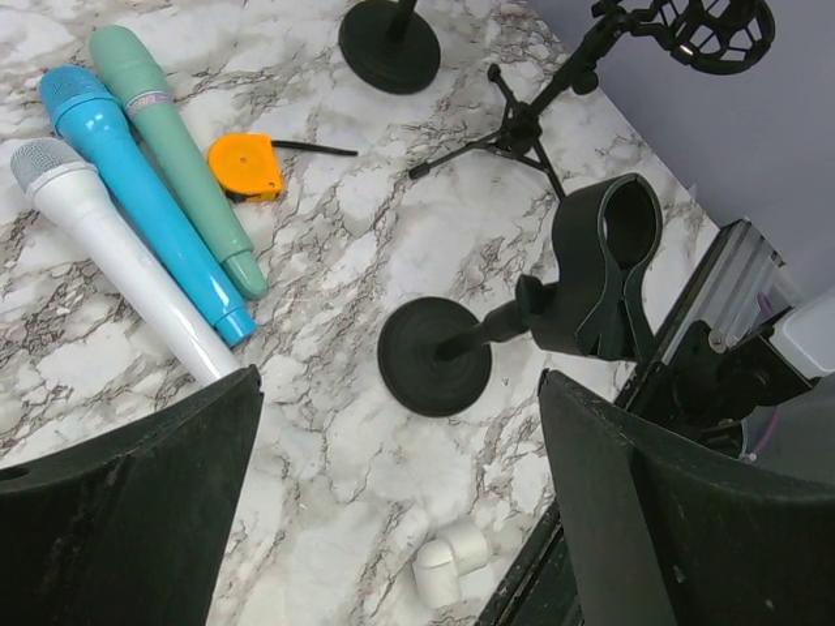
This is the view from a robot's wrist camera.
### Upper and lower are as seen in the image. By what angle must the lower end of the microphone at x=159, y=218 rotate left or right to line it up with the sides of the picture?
Turn it 36° left.

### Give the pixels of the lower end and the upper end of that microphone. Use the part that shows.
x=245, y=337 and x=50, y=70

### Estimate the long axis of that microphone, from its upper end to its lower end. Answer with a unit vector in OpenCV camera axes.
x=0.57, y=0.82, z=0.07

